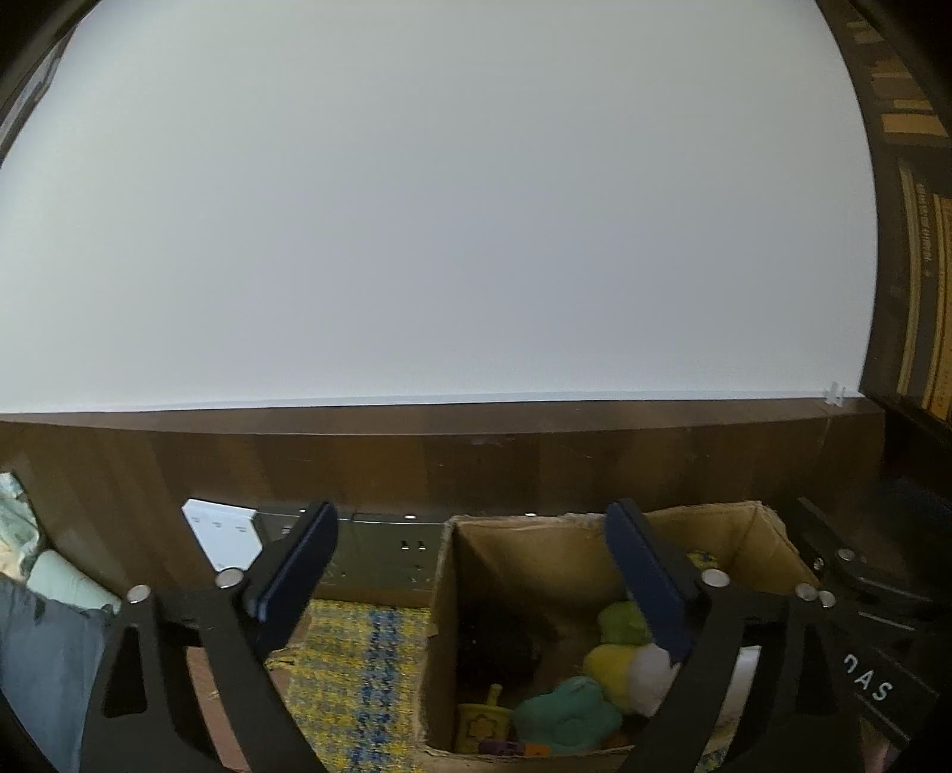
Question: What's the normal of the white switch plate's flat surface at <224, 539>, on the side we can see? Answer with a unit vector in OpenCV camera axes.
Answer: [-0.01, 0.35, -0.94]

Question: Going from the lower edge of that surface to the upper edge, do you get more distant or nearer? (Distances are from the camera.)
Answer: nearer

